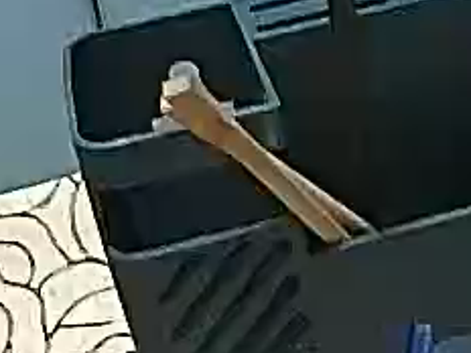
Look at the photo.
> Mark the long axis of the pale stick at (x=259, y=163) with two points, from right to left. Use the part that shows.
(x=360, y=246) and (x=159, y=79)
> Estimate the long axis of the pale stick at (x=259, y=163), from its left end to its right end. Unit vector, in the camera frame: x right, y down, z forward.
[0.53, 0.42, 0.74]
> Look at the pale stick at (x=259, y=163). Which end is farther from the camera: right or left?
Right
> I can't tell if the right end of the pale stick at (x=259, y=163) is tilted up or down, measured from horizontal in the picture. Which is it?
Down
